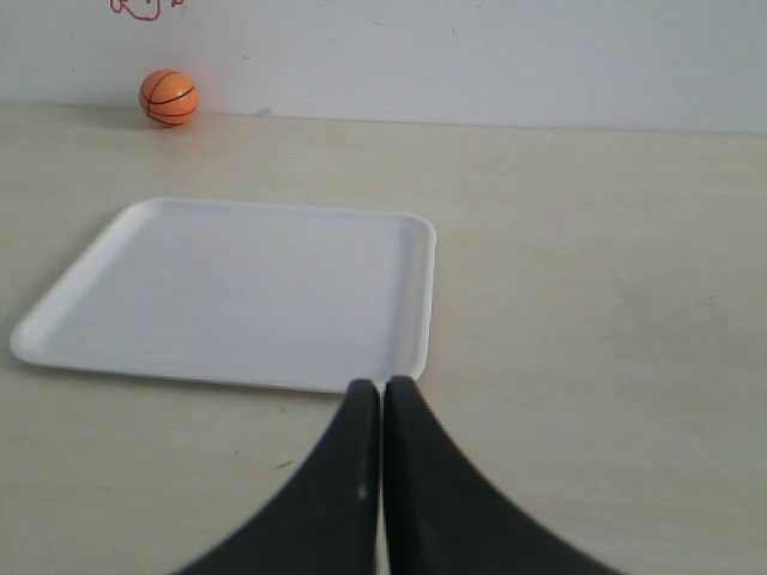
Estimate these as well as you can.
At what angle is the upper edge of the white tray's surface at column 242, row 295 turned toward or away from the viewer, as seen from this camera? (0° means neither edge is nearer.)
away from the viewer by 51°
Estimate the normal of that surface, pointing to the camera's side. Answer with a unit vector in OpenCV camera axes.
x=0.00, y=-0.78, z=-0.63
